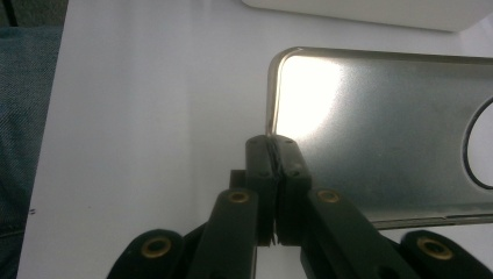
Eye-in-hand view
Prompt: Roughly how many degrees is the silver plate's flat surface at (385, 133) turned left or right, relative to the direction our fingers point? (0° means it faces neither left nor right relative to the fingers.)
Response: right by 3 degrees

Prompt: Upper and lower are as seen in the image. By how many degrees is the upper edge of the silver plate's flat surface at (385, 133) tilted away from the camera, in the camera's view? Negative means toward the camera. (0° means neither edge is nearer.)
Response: -12

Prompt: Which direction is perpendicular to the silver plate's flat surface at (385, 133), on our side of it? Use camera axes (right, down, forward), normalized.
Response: [0.06, 0.20, -0.98]

